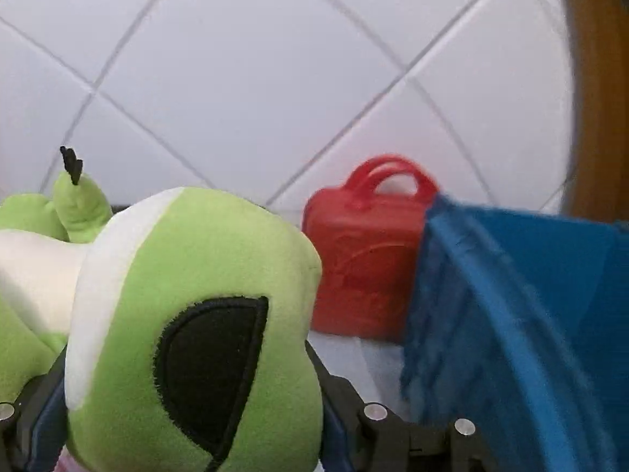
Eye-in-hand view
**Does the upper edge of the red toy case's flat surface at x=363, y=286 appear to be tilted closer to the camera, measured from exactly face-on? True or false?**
true

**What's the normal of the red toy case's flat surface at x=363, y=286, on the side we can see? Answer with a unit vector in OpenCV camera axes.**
x=-0.10, y=0.45, z=-0.89

